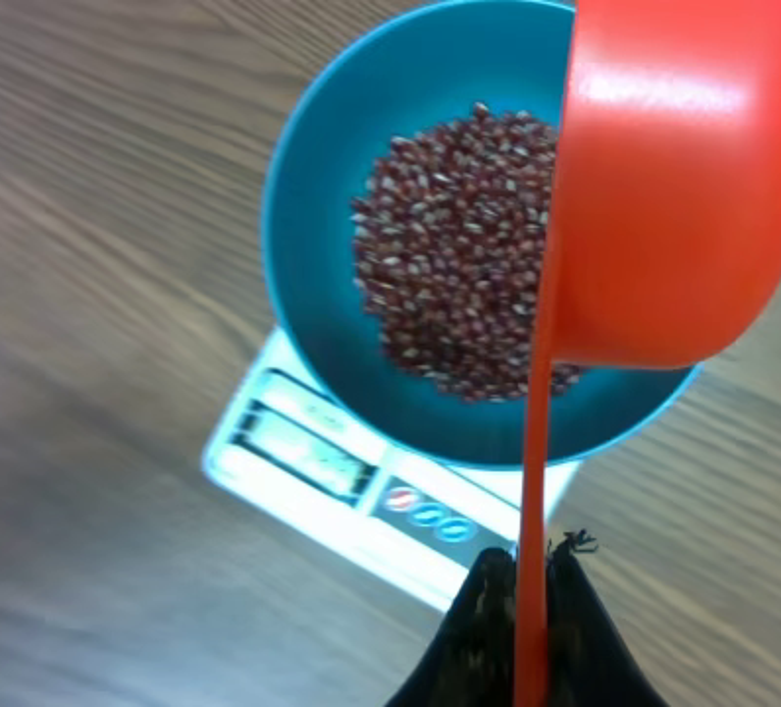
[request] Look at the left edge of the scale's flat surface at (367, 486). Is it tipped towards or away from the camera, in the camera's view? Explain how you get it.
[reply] Normal (right, down, forward): [-0.22, 0.07, -0.97]
Result: away
